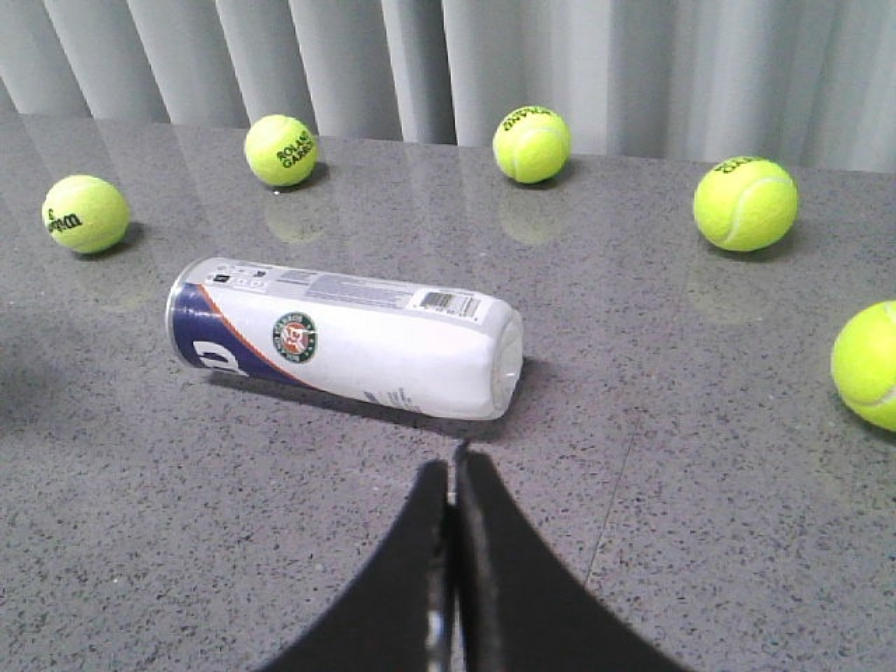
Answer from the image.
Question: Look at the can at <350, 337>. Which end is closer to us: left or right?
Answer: the right end

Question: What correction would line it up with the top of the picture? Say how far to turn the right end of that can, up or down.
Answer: turn it 10 deg up

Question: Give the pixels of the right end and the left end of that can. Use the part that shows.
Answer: <521, 367> and <167, 304>

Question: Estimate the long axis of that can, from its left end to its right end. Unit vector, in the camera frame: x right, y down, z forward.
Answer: [0.94, 0.16, -0.30]

